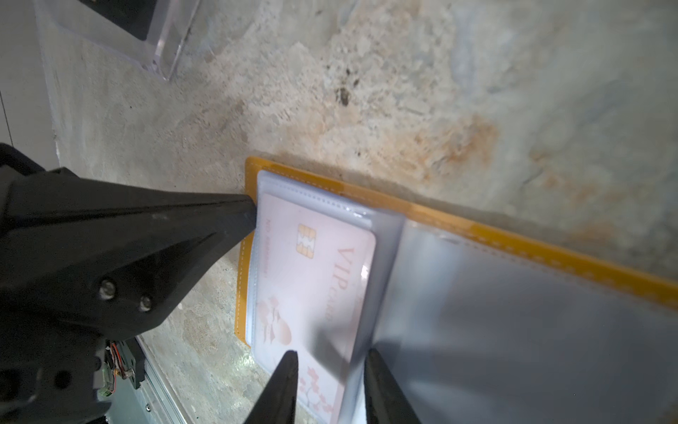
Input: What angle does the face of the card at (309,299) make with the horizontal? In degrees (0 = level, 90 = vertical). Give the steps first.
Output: Normal (right, down, forward): (-0.54, 0.11, -0.83)
Up: (-0.54, 0.14, -0.83)
Result: 2 degrees.
